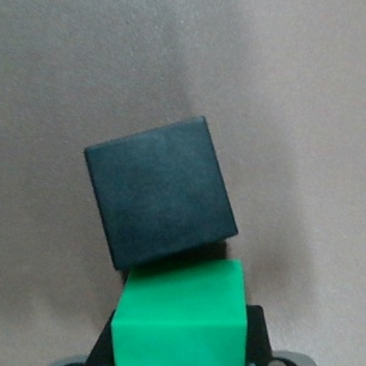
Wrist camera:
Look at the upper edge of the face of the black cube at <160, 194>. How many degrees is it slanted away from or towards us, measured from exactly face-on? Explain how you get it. Normal (right, down, forward): (0.04, -0.03, -1.00)
Result: 0°.
